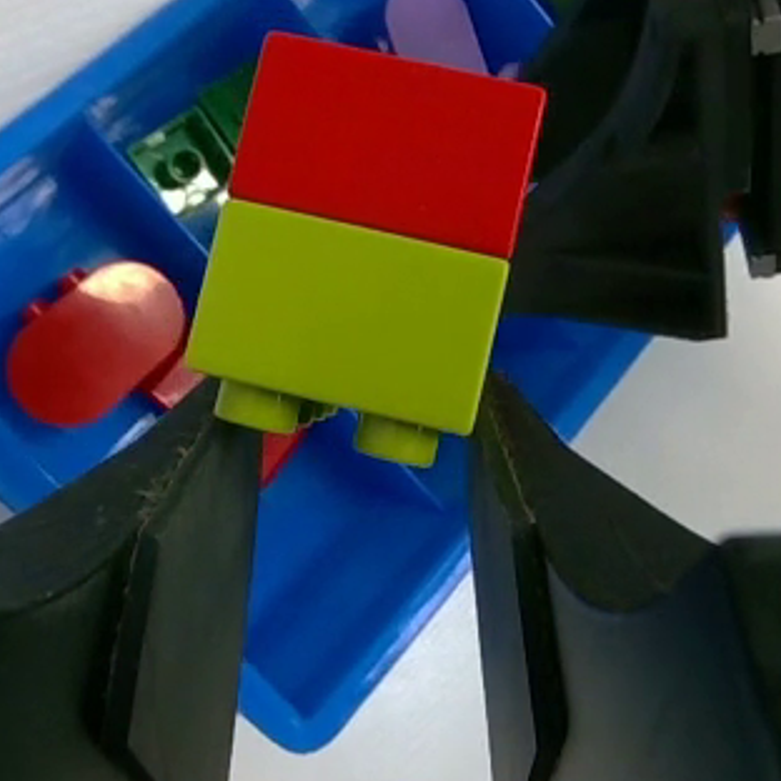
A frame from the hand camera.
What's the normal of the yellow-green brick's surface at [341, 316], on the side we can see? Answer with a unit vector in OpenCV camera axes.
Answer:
(-0.10, 0.09, -0.99)
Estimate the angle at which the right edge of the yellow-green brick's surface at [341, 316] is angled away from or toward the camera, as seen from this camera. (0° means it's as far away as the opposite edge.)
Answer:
toward by 9°
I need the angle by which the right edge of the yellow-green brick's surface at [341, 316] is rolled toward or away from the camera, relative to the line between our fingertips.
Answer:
toward by 5°
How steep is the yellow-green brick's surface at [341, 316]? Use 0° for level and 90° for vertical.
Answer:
30°
